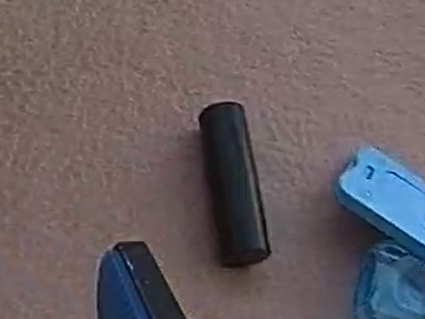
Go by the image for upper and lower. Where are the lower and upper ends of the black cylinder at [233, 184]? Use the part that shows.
[243, 268] and [220, 101]

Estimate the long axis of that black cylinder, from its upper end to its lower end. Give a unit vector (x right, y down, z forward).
(0.14, 0.90, -0.42)

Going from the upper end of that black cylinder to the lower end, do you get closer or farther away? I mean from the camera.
Closer

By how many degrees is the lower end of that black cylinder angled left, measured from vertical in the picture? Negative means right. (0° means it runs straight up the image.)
-8

